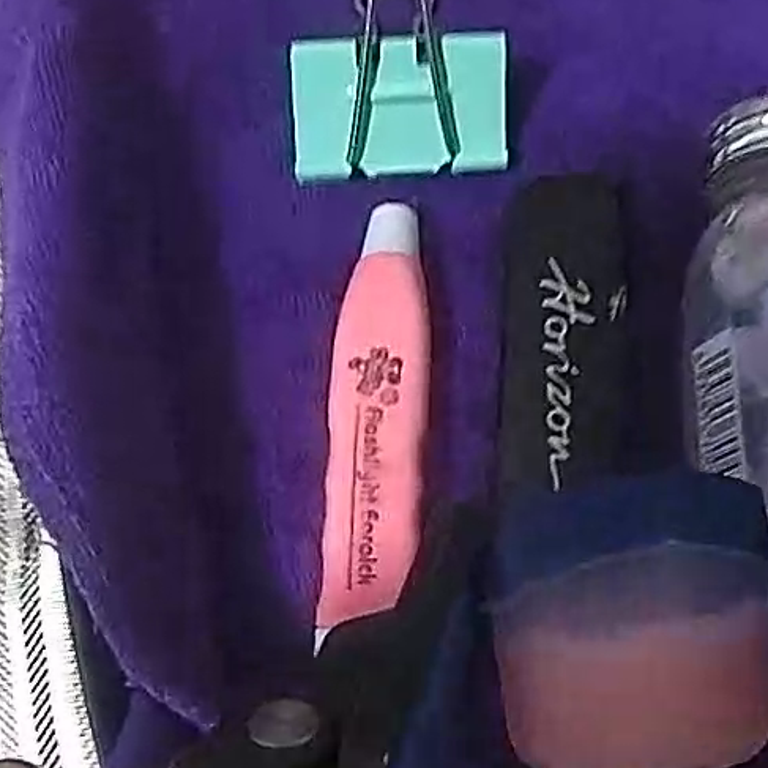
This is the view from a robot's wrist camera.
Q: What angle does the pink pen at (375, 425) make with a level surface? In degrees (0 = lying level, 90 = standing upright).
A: 1°
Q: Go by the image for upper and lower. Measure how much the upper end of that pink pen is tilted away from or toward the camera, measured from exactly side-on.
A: 23° away from the camera
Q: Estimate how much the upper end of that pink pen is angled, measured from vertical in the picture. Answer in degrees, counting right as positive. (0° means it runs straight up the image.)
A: 5
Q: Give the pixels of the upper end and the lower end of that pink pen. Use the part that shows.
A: (397, 203) and (361, 646)
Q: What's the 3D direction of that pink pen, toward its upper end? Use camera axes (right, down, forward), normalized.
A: x=0.08, y=-0.91, z=0.40
